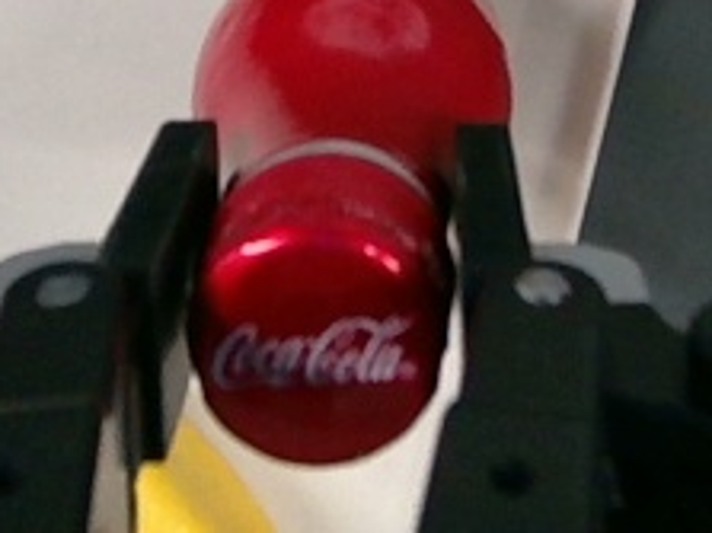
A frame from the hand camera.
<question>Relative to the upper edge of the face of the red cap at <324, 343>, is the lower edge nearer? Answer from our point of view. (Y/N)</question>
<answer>N</answer>
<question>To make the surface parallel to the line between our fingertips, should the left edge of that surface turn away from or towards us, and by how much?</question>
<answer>Turn it 1° away from us.</answer>
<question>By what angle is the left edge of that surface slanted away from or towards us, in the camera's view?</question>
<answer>3° away.</answer>
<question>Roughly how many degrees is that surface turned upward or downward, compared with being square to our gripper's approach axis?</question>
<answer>5° down.</answer>
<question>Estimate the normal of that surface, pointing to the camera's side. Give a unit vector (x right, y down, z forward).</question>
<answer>(-0.02, 0.56, -0.83)</answer>
